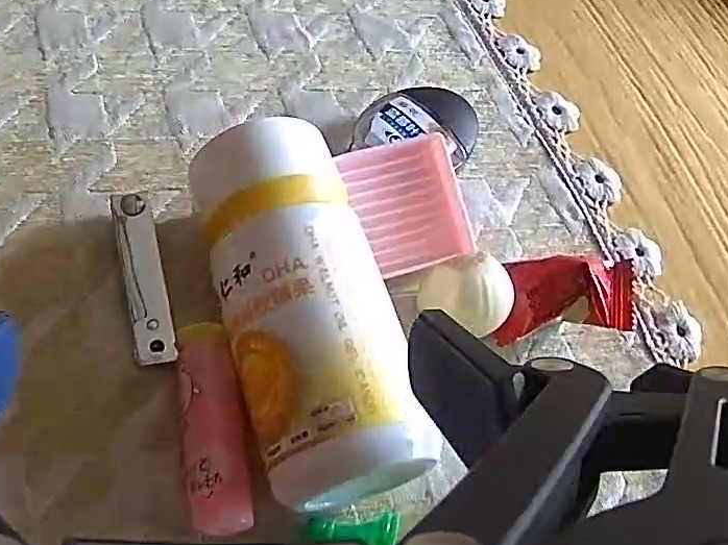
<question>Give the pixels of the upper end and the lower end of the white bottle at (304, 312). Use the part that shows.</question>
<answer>(247, 121) and (358, 501)</answer>
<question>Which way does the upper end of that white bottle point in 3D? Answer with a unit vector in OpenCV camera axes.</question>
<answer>x=-0.30, y=-0.86, z=0.42</answer>
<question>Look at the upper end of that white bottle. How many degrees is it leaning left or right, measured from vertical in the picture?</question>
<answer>16° left</answer>
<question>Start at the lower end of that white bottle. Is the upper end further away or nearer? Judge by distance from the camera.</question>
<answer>further away</answer>
